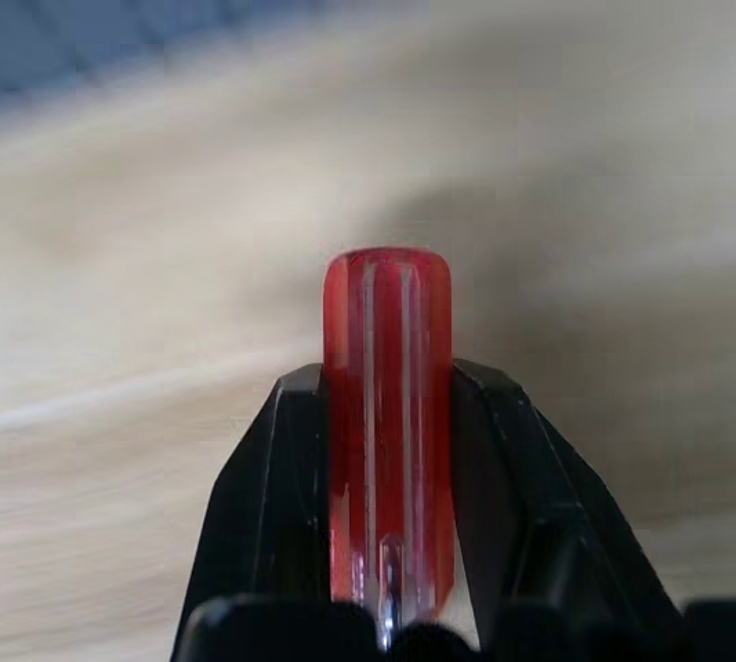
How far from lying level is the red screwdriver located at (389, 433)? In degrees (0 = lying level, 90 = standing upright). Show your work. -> Ends: upper (386, 247); lower (392, 640)
Axis, lower to upper (right, down, forward): [-0.02, -1.00, 0.08]
Up: [-0.17, -0.23, -0.96]
Result: 9 degrees.
